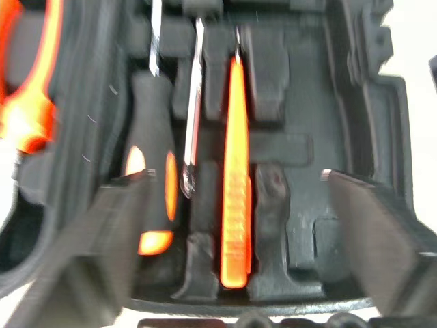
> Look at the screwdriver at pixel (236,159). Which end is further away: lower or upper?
Upper.
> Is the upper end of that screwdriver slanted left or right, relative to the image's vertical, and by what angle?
0°.
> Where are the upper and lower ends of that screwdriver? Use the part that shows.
(236,29) and (236,288)
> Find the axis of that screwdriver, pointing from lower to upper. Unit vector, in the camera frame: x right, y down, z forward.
x=0.02, y=-0.95, z=0.31
